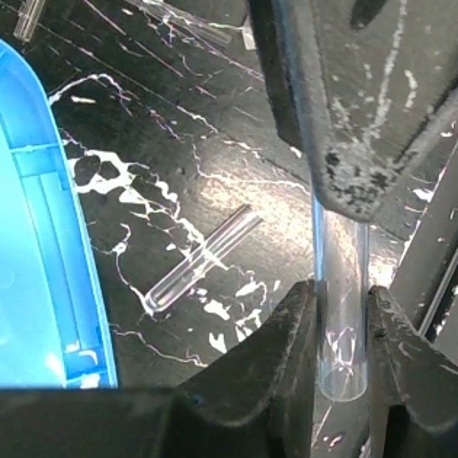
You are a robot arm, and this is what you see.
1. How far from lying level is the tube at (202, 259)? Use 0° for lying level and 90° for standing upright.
0°
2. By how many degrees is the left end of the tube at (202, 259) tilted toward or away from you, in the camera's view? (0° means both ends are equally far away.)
2° toward me
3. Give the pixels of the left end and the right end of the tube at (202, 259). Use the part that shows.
(147, 310) and (254, 210)
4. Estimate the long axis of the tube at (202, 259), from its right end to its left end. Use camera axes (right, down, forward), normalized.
[-0.72, 0.69, -0.10]
